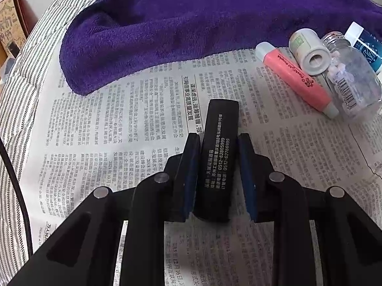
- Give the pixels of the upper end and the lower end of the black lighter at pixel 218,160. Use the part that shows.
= 224,99 and 211,221
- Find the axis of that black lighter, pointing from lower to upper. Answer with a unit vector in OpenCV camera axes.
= [0.16, -0.94, 0.31]
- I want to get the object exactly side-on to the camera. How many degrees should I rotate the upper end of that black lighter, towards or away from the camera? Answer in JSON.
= {"turn": "towards", "degrees": 15}
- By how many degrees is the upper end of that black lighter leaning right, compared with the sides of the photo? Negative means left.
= 6
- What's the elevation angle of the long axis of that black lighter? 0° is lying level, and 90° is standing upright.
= 1 deg.
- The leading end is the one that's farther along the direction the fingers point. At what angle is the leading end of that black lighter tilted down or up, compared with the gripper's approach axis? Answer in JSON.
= {"direction": "up", "degrees": 40}
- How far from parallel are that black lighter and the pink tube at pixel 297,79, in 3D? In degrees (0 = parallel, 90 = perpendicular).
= 44 deg.
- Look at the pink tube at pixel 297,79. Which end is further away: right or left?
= The left end.
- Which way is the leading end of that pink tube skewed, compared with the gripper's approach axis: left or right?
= Left.
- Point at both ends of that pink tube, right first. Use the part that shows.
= 336,116 and 257,45
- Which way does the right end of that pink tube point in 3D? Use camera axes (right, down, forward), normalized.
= [0.57, 0.76, -0.31]
